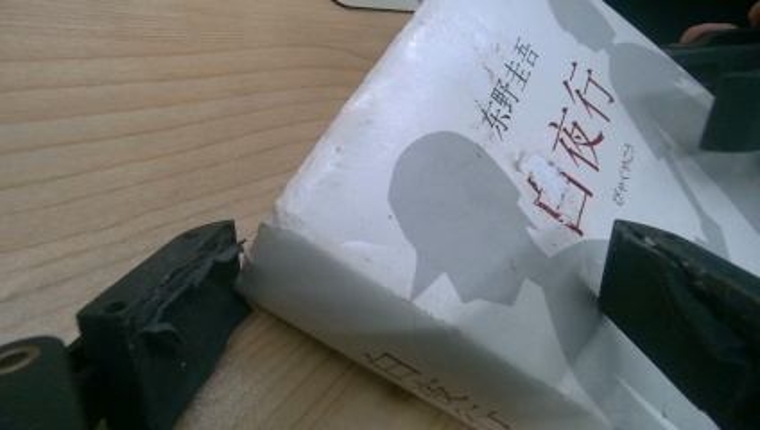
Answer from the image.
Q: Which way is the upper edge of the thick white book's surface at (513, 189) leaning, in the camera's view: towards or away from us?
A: away from us
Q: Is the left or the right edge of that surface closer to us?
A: the left edge
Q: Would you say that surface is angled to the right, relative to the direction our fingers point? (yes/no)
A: yes
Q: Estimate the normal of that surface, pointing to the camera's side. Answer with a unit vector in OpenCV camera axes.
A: x=0.40, y=-0.30, z=-0.87
